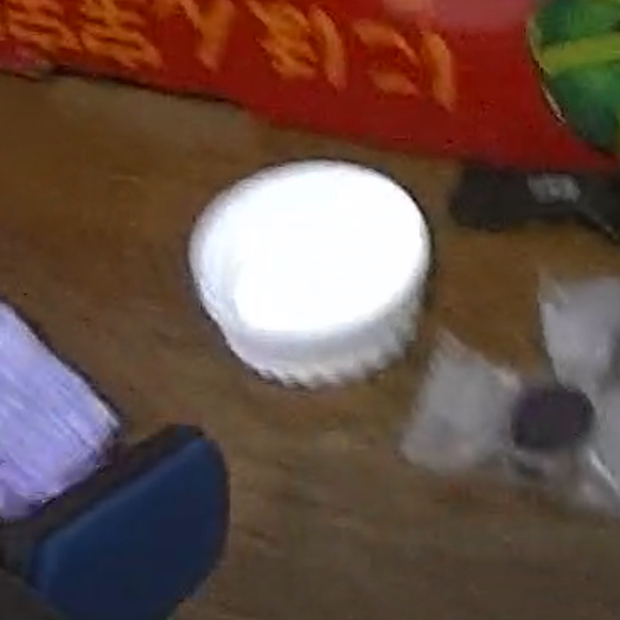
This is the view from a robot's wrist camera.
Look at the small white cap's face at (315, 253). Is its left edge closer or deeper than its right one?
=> deeper
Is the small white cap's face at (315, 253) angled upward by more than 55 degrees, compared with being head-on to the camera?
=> no
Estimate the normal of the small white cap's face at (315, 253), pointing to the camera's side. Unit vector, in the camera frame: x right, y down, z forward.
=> (-0.19, -0.62, -0.76)
